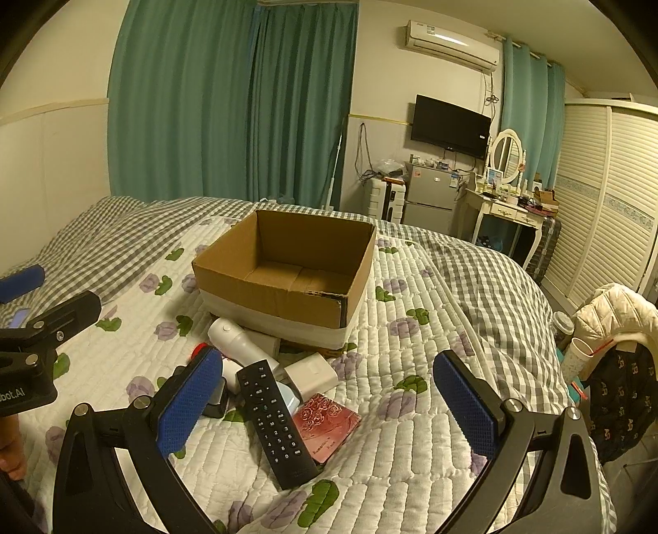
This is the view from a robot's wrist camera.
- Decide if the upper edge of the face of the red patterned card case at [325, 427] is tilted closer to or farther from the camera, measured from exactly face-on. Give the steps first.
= Normal (right, down, forward): x=-0.17, y=-0.88, z=-0.44
Result: Farther.
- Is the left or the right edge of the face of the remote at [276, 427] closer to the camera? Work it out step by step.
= Normal (right, down, forward): x=-0.14, y=-0.77, z=-0.62
Result: Right.
